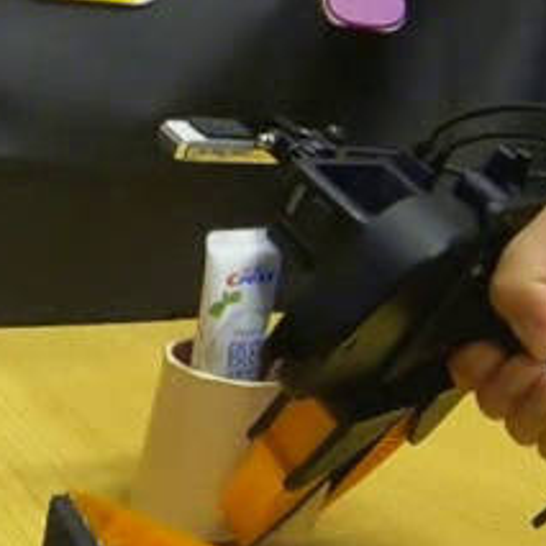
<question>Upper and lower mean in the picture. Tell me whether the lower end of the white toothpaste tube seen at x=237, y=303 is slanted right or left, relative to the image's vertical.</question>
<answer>left</answer>
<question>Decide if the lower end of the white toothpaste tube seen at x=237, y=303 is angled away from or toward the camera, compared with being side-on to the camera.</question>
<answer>away from the camera</answer>
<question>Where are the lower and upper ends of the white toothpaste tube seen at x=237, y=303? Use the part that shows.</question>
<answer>x=225, y=377 and x=247, y=227</answer>
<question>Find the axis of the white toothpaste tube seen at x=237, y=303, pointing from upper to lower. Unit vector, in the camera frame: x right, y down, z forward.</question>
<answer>x=-0.11, y=0.98, z=0.14</answer>
